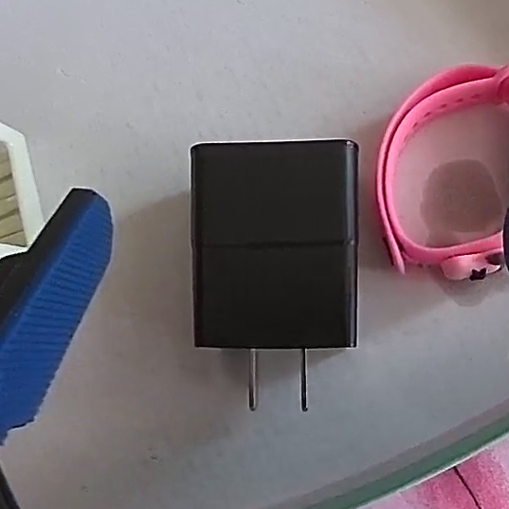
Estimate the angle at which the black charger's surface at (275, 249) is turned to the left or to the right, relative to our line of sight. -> 9° left
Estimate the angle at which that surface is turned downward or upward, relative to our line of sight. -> 8° up
